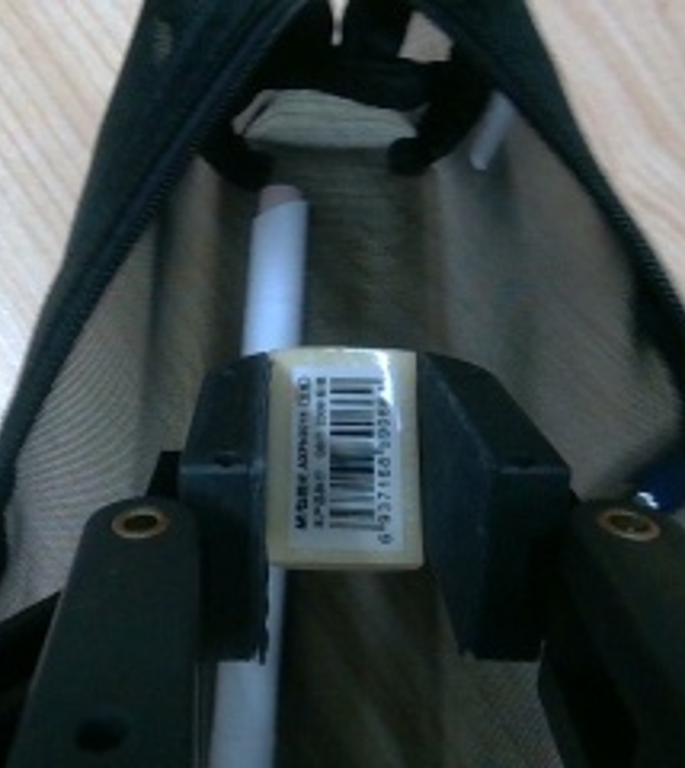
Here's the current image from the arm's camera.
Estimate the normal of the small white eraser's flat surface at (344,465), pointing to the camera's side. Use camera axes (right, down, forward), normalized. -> x=0.07, y=-0.27, z=-0.96
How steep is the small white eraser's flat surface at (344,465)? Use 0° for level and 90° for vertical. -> 4 degrees
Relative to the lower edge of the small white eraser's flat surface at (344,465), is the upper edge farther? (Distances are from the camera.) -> yes
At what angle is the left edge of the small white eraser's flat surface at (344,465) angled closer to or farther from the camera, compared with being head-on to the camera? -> 5 degrees closer to the camera
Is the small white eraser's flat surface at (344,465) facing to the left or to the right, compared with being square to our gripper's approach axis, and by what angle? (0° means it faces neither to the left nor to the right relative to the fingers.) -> 2 degrees to the left
